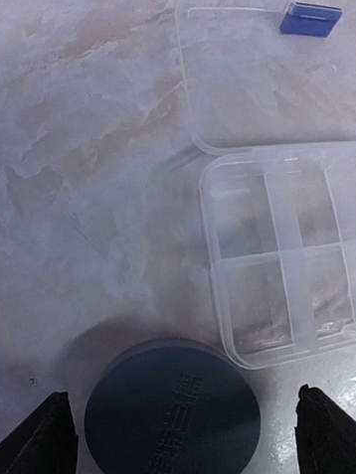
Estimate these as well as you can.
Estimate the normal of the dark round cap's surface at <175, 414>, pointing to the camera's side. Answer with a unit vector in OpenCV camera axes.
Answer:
(0.03, -0.17, -0.98)
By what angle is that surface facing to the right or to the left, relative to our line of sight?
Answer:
1 degree to the right
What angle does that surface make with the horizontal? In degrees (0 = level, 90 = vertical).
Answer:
1 degree
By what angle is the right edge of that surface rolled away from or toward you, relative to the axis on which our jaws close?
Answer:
3 degrees away from me
